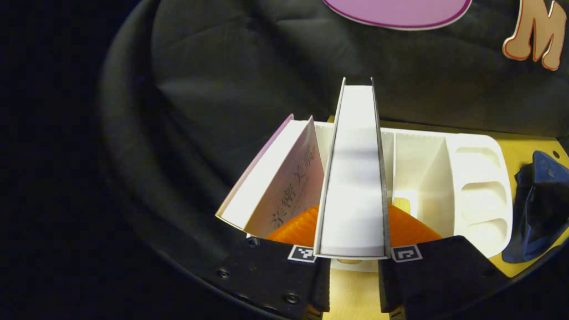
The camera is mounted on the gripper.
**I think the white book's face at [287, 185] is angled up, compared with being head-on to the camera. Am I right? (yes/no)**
No.

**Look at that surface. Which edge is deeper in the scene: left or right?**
Right.

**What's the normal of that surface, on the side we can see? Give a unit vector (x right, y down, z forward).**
(0.83, 0.09, -0.55)

